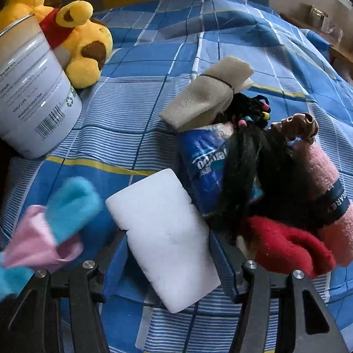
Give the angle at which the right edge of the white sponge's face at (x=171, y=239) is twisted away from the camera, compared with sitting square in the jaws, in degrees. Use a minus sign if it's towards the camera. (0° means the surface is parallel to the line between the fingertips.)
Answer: 6
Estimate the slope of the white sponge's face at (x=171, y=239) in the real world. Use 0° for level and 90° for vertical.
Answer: 13°.
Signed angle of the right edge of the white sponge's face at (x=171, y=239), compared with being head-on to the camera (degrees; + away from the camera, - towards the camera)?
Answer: 7
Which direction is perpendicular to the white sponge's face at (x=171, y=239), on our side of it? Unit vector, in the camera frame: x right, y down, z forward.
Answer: x=0.15, y=-0.38, z=-0.91
